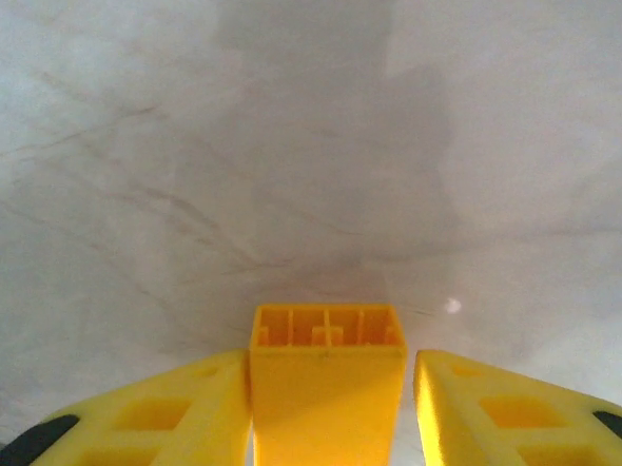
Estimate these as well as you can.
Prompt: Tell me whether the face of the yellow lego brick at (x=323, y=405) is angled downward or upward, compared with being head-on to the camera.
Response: down

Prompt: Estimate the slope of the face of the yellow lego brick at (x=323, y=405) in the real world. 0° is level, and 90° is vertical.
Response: 2 deg

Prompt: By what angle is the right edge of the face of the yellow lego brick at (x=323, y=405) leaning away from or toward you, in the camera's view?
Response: 7 deg away

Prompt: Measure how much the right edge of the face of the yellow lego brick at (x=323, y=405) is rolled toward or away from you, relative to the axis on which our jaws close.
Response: 5 deg away

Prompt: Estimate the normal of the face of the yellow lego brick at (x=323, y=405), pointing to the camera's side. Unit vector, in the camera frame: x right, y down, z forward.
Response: [0.05, 0.43, -0.90]

